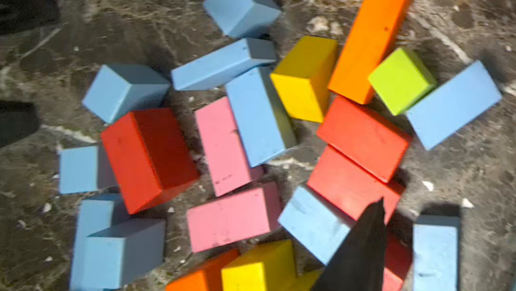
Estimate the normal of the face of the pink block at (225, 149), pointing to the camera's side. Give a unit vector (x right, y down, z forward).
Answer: x=-0.63, y=0.14, z=-0.76
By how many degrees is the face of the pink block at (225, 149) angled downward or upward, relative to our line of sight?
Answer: 10 degrees downward
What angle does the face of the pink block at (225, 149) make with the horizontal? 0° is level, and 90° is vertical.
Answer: 1 degree
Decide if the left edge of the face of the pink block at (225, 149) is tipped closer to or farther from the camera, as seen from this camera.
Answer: Farther from the camera
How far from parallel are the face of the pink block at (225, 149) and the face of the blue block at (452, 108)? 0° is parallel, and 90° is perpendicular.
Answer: 2 degrees
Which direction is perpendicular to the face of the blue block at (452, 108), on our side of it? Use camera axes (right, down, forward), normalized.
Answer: x=-0.61, y=0.13, z=-0.78
